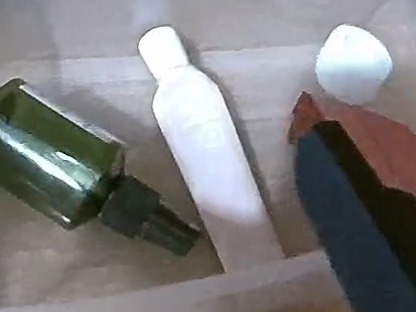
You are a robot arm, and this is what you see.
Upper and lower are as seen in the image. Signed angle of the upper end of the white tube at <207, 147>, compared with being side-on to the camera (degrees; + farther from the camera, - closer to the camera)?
24

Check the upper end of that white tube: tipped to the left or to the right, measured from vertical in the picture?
left

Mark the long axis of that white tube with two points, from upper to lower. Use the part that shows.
<159, 25> and <254, 268>

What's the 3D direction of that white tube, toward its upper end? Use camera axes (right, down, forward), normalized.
x=-0.34, y=-0.86, z=0.37

